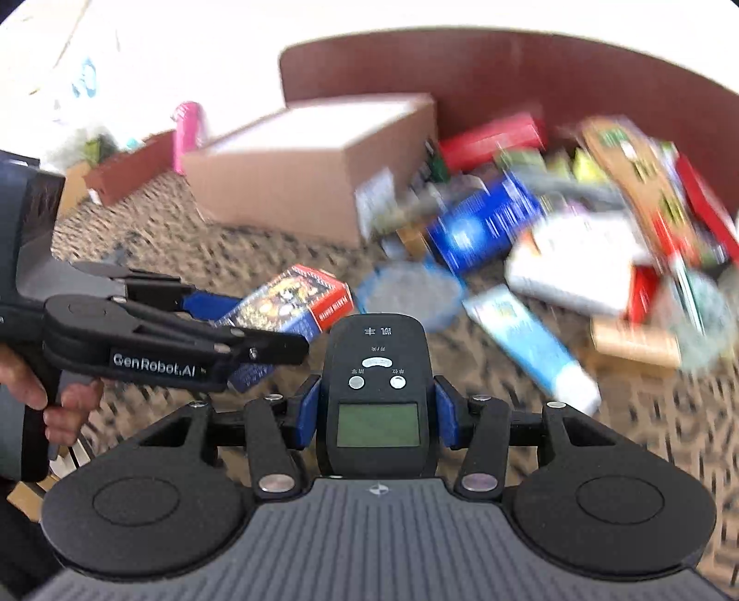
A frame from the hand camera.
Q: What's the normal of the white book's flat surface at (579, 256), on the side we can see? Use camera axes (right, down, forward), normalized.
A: (-0.28, -0.55, -0.79)
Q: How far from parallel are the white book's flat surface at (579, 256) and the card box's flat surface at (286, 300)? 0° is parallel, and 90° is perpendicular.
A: 15°
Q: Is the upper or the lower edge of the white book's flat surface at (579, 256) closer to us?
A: the lower edge
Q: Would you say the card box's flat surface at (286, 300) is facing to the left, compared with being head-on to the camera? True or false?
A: true
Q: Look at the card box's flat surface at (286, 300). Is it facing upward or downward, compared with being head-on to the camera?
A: upward
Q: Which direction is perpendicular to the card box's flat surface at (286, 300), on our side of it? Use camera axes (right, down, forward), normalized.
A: (-0.22, -0.75, -0.62)
